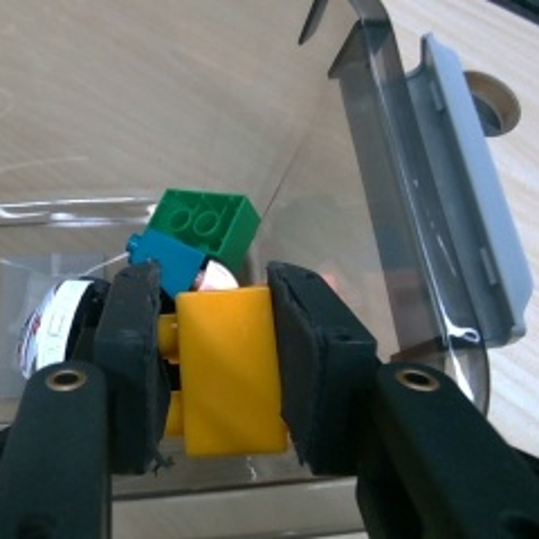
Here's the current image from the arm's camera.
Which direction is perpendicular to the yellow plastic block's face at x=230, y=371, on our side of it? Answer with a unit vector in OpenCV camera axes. [0.17, -0.23, -0.96]
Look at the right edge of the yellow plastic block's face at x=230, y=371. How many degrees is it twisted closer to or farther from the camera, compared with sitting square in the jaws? 2 degrees closer to the camera
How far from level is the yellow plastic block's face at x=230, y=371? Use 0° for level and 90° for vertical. 9 degrees
